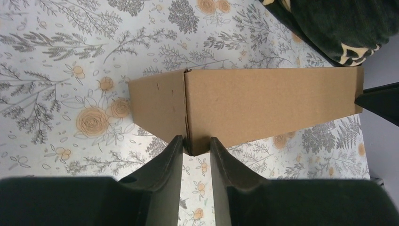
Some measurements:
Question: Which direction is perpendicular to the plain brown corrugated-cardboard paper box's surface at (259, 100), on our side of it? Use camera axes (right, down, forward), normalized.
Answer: (0.47, 0.07, -0.88)

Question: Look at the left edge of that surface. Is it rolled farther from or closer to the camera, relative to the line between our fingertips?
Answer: closer

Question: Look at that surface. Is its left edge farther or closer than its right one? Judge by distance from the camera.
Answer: closer

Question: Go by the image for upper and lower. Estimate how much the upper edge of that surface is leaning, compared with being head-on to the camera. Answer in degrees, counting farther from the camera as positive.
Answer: -2

